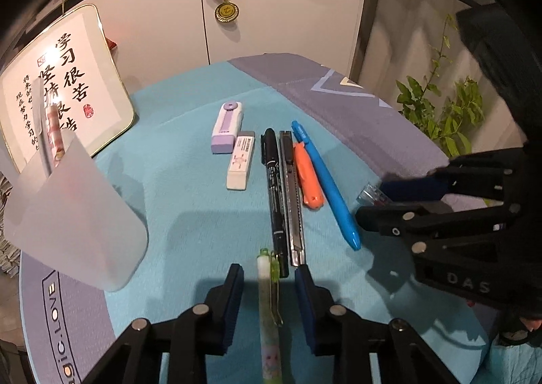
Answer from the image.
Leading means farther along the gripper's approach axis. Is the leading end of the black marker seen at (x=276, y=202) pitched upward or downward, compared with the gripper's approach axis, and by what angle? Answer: 47 deg upward.
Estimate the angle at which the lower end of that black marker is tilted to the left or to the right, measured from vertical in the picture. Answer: 7 deg to the right.
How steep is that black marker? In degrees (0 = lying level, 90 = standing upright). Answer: 2 deg.
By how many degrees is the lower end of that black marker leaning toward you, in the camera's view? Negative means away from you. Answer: 36
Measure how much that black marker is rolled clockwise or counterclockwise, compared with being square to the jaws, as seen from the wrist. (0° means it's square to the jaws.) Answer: 7 deg counterclockwise.
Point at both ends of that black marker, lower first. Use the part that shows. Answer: (x=284, y=277) and (x=267, y=128)
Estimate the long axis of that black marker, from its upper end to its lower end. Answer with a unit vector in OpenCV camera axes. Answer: x=0.08, y=0.82, z=-0.56
